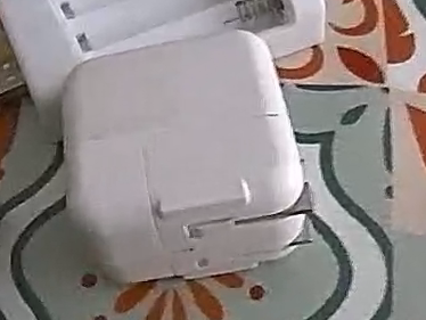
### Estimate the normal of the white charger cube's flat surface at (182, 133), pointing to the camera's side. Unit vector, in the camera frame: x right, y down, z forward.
(-0.09, -0.55, -0.83)

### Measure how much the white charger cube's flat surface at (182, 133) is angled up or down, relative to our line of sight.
36° up

